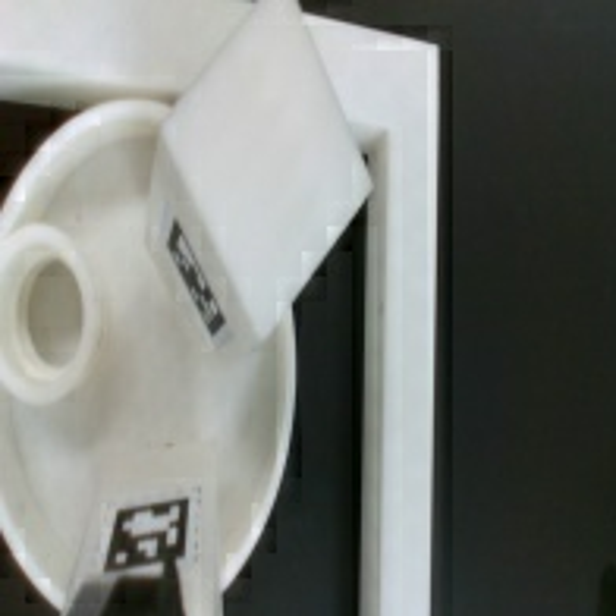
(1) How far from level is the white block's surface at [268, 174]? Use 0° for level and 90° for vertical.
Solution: 1 degree
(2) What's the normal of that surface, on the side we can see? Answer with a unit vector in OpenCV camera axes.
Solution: x=0.16, y=0.00, z=-0.99
